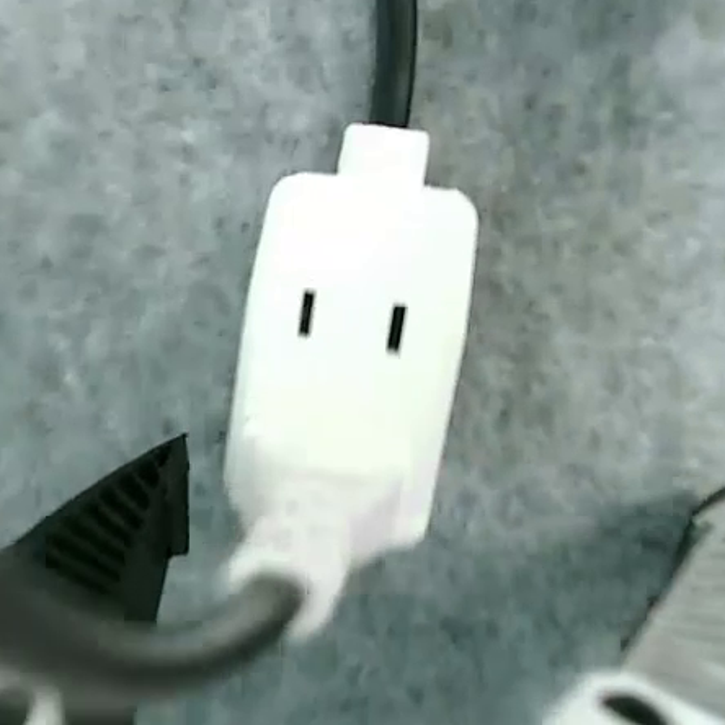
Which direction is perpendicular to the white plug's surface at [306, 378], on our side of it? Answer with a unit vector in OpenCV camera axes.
(-0.02, 0.04, -1.00)

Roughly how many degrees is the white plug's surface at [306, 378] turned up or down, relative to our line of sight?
down by 3 degrees

